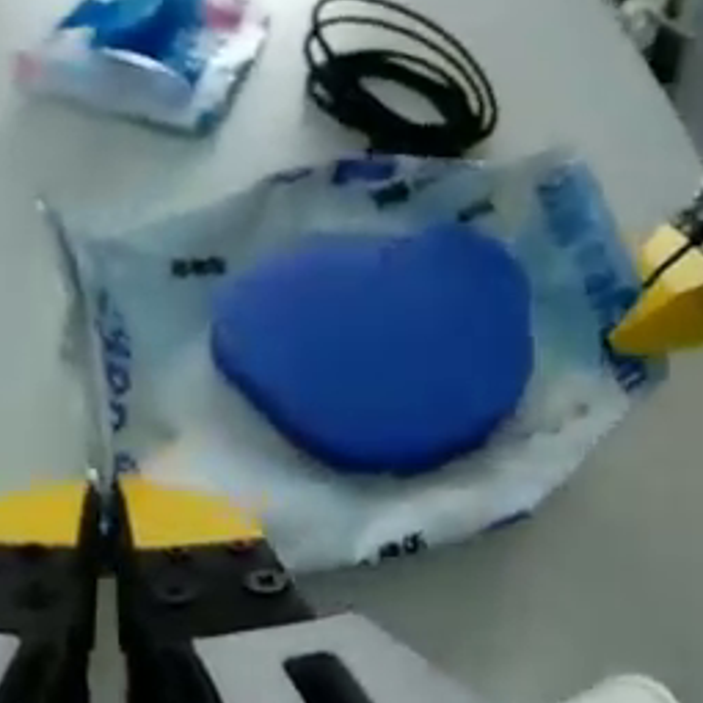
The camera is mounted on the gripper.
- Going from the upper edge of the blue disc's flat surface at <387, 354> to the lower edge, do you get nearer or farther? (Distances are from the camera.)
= Nearer
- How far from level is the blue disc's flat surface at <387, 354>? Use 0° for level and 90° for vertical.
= 2 degrees
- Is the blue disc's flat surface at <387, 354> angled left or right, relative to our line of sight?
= Right
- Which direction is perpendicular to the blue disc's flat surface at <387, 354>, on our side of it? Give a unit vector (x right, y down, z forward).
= x=0.31, y=-0.50, z=-0.81
